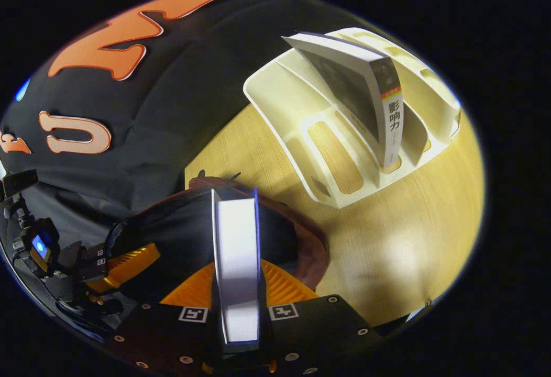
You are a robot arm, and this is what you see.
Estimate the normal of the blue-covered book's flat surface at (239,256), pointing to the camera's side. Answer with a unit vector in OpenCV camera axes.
[0.20, -0.28, -0.94]
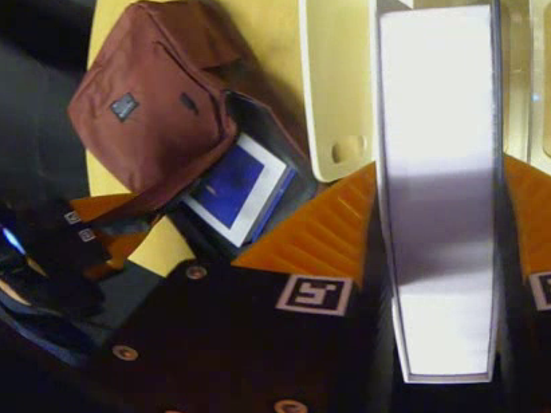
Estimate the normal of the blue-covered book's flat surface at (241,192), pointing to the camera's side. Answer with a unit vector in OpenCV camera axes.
[-0.58, 0.31, -0.75]
